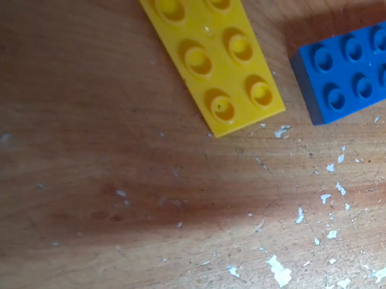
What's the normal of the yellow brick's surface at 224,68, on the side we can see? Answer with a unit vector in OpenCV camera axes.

x=-0.06, y=0.02, z=-1.00

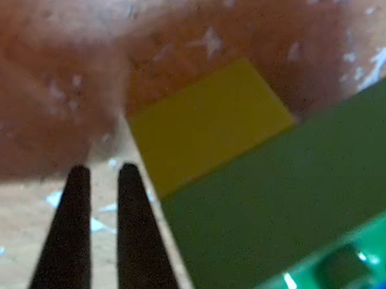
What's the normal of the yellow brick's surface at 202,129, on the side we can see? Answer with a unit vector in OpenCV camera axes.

x=-0.05, y=-0.35, z=-0.94

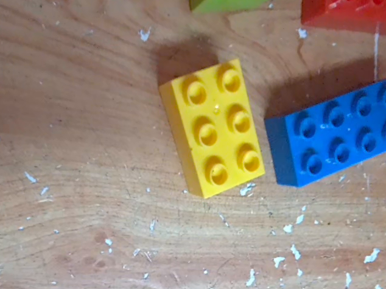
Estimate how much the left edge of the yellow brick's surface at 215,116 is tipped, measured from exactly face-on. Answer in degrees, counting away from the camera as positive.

-22

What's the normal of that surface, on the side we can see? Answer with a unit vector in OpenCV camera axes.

x=0.32, y=-0.03, z=-0.95

